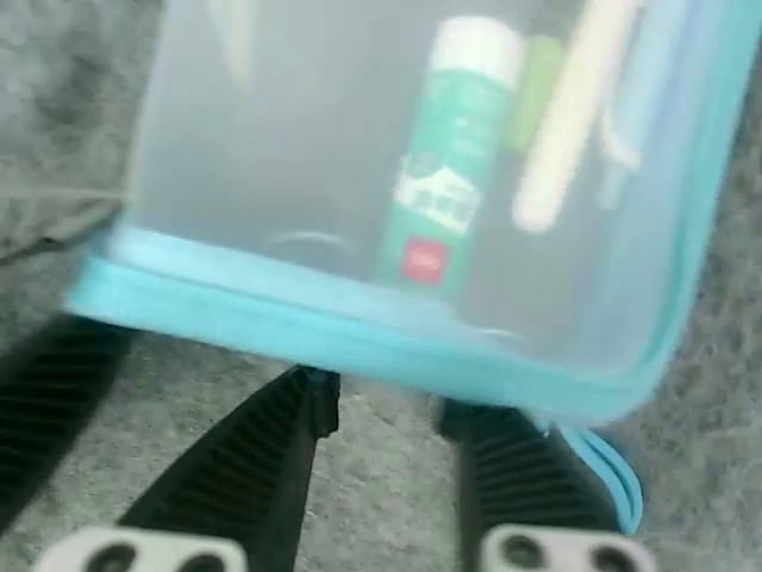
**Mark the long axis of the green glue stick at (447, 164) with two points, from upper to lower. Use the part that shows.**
(491, 18) and (409, 291)

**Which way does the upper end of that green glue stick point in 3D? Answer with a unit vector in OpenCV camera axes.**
[0.26, -0.92, -0.28]

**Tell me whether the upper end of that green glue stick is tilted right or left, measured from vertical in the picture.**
Right

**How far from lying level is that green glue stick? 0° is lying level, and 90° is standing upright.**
3 degrees

